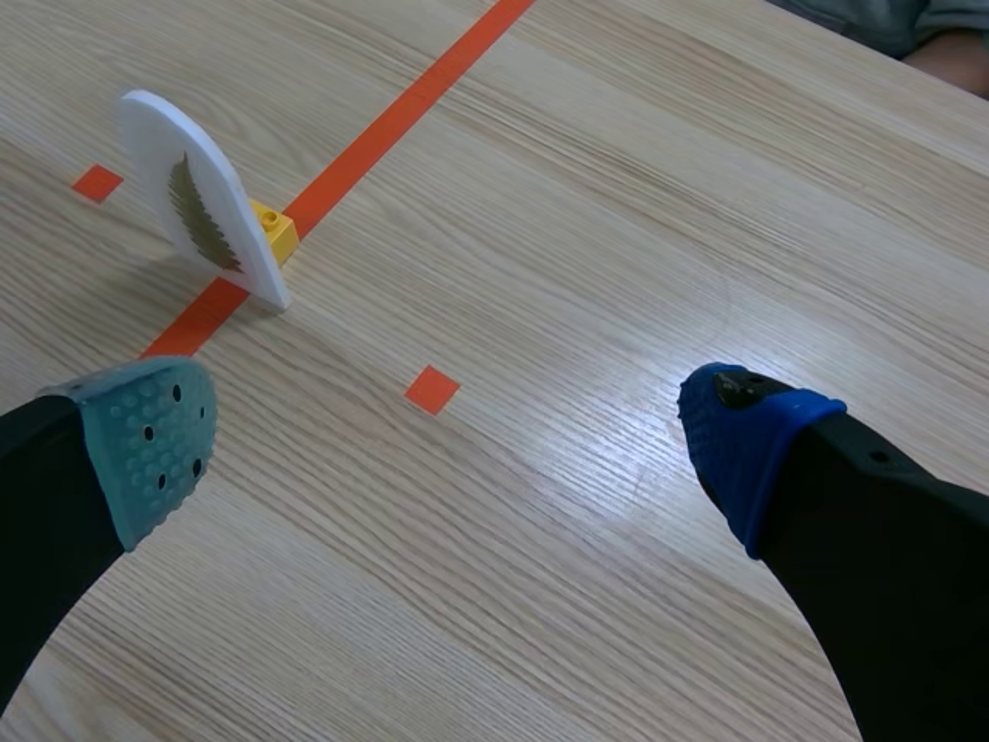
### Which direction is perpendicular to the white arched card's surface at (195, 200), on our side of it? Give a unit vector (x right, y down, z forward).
[-0.42, 0.79, -0.44]

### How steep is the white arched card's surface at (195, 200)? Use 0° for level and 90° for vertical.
87 deg

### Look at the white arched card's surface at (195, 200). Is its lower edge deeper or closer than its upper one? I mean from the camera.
deeper

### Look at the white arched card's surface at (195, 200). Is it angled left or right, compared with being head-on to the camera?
left

